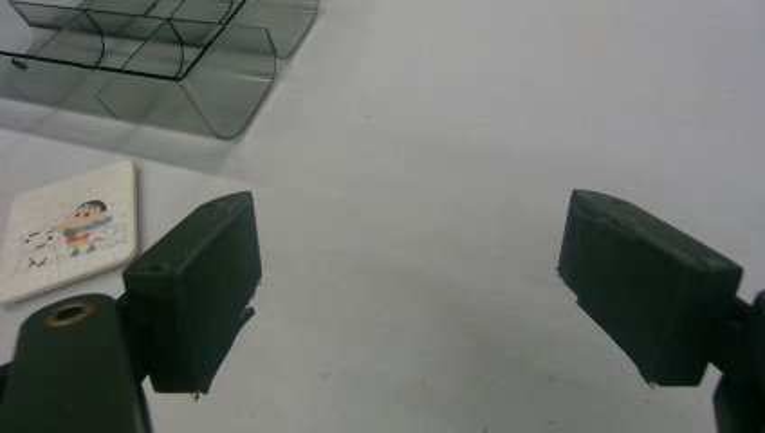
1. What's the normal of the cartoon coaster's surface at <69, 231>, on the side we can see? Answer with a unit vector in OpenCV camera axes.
x=-0.09, y=-0.51, z=-0.86
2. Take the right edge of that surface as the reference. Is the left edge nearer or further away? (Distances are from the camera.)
Further away.
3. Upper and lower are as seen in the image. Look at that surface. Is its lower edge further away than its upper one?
No.
